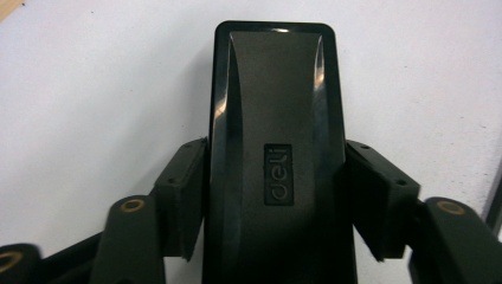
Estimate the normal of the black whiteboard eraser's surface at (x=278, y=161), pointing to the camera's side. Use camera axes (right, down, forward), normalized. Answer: (0.04, -0.25, -0.97)
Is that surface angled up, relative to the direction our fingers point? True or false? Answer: True
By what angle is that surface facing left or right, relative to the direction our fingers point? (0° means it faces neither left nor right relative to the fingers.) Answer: Right by 3 degrees
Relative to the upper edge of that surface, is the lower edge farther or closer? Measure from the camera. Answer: Closer
